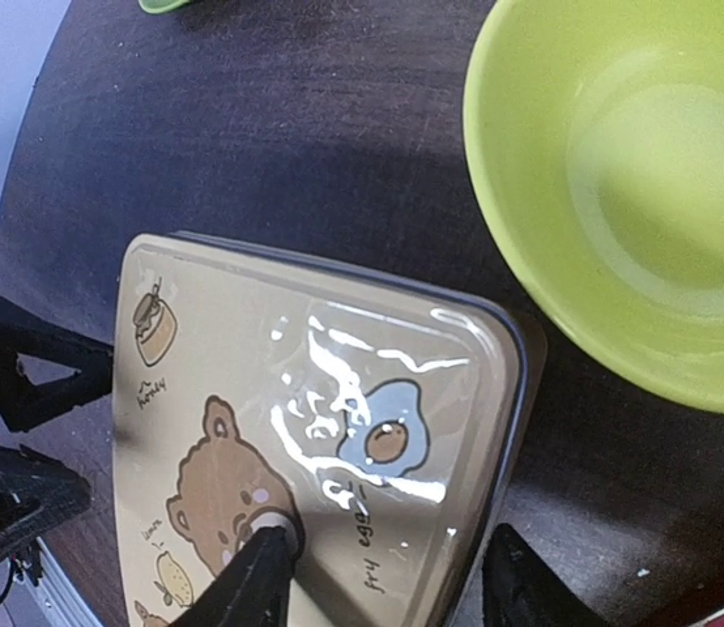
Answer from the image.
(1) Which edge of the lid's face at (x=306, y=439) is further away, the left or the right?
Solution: The left edge
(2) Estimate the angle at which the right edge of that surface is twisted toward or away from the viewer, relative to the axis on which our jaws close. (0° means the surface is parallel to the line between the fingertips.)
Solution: 28° toward the viewer
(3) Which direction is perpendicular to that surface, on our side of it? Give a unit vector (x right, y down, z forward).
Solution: x=-0.51, y=0.01, z=-0.86
